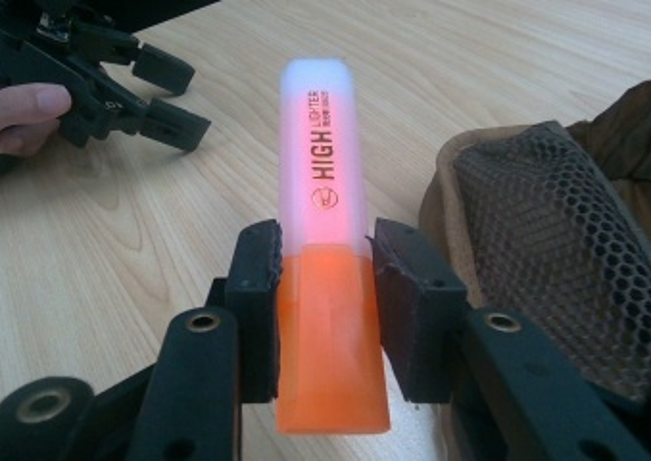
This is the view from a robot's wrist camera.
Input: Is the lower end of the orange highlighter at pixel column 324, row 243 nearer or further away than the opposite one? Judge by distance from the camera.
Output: Nearer
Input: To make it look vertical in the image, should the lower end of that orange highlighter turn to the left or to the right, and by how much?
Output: Turn it to the left by 3°
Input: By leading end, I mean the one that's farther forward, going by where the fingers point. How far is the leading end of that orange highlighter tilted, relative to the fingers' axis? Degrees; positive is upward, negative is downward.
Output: 42
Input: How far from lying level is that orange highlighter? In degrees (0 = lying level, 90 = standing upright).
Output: 10°
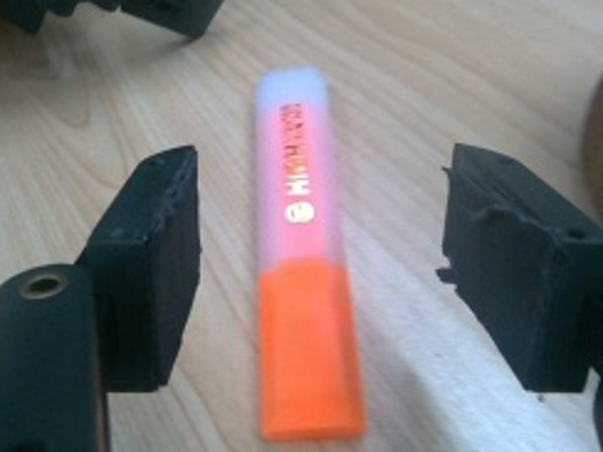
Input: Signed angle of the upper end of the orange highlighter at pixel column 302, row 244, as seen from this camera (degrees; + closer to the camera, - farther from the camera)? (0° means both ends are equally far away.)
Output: -33
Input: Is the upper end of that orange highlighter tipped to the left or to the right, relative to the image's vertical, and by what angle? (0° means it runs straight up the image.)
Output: To the left by 5°
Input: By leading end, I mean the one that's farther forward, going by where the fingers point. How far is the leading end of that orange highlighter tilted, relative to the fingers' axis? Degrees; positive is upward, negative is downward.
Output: 33
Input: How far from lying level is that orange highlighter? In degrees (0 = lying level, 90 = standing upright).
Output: 1°
